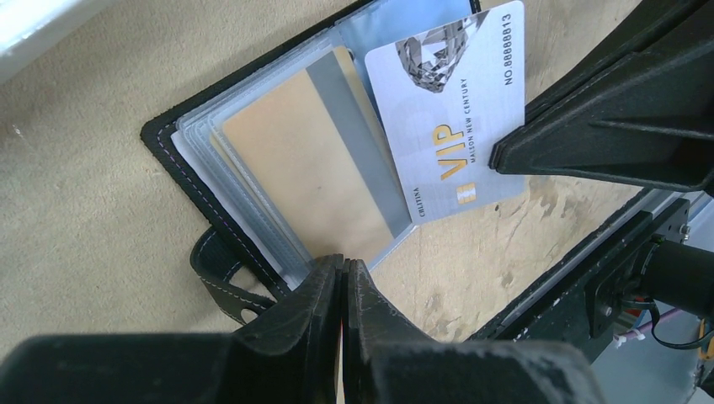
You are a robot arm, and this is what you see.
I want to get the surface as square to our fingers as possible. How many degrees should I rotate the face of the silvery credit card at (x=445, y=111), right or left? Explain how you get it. Normal (right, down, forward): x=0.01, y=0.60, z=-0.80
Fingers: x=0.01, y=-0.74, z=0.67
Result: Turn it left by 1°.
